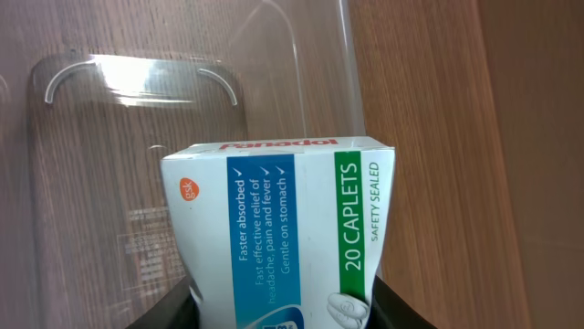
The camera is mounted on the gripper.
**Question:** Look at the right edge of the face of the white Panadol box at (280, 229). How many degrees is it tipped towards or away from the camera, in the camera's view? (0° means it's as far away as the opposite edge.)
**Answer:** Away by 1°

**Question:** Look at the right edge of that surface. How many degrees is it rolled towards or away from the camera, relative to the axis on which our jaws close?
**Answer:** Away by 3°

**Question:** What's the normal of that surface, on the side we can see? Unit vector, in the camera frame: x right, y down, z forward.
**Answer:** (0.06, 0.07, -1.00)

